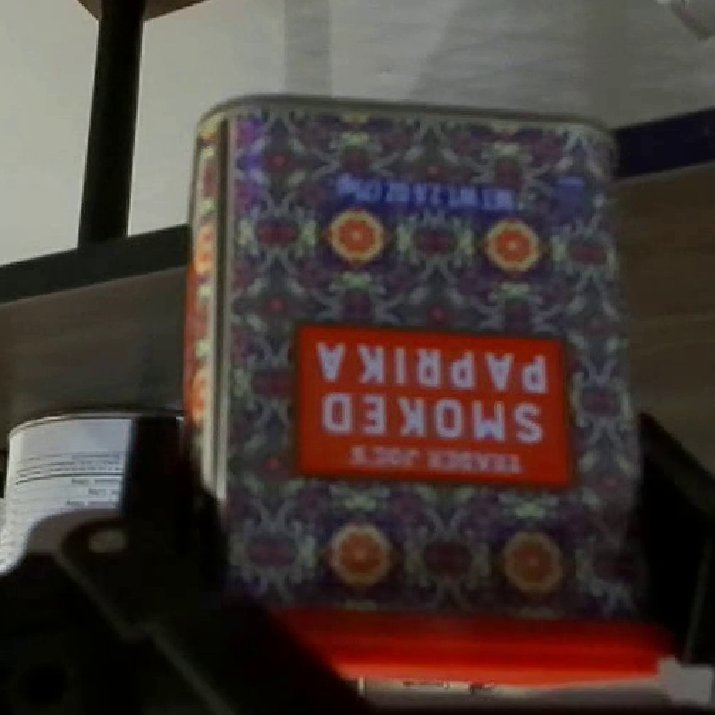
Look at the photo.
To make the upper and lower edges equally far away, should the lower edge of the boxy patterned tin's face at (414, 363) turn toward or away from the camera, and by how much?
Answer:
turn it 18 deg away from the camera
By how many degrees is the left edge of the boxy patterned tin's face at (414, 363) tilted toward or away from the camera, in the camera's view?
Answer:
17 deg toward
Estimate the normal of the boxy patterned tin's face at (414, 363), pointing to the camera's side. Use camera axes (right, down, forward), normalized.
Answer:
(0.23, -0.30, -0.92)
